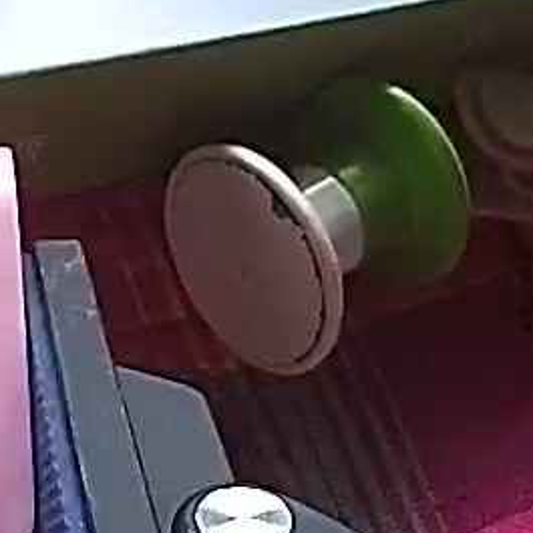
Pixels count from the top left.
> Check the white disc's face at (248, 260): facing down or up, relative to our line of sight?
down
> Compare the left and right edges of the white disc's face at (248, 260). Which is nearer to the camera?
the right edge
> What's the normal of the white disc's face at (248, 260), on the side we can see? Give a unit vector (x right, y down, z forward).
x=-0.70, y=0.41, z=-0.58
